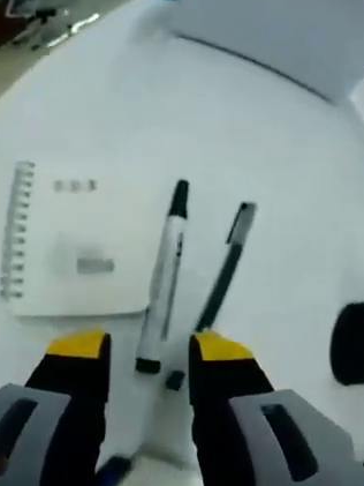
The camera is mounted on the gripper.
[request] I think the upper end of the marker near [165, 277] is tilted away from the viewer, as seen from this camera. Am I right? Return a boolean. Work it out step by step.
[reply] Ends: upper [182, 180]; lower [145, 373]
Axis, lower to upper (right, down, forward): x=0.15, y=-0.92, z=0.36
Result: True
